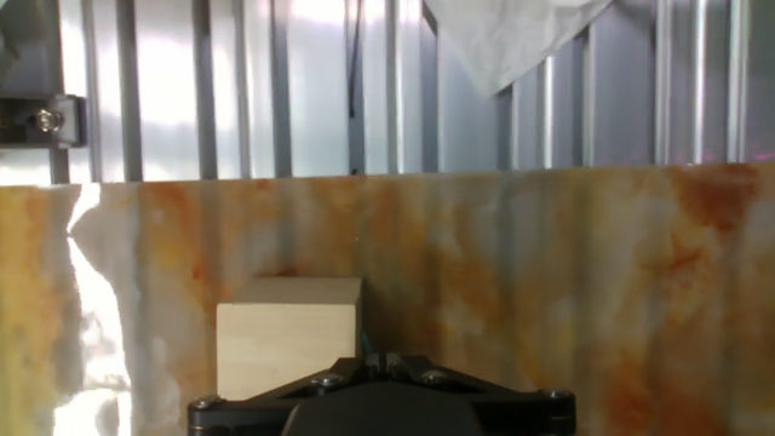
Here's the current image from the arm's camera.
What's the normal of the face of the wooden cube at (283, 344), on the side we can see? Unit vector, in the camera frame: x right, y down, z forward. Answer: [-0.01, 0.10, -1.00]
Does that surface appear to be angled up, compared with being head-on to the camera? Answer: No
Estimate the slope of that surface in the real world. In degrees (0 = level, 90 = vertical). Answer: 2 deg
